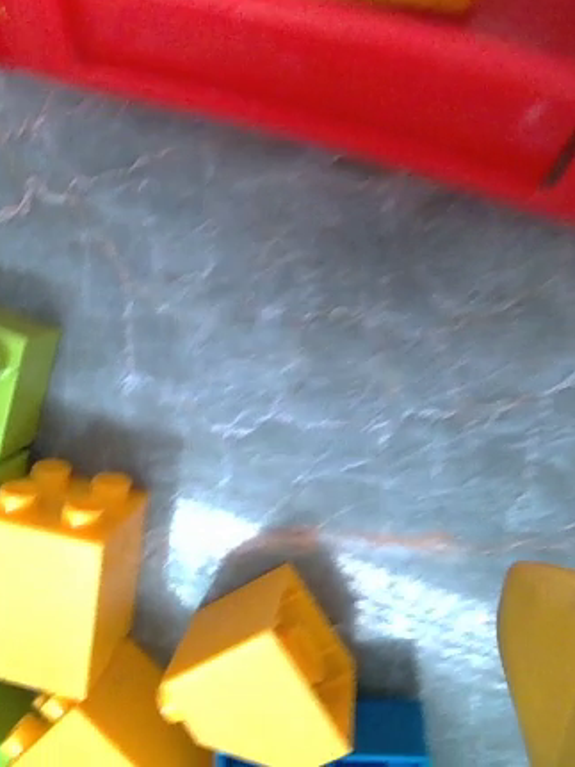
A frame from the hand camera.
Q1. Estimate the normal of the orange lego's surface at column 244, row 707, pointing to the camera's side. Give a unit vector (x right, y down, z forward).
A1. x=-0.12, y=0.19, z=-0.98

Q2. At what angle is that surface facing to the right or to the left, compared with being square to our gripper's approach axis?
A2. left by 11°

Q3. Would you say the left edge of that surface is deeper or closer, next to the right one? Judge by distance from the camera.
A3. deeper

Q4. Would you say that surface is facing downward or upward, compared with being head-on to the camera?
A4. down

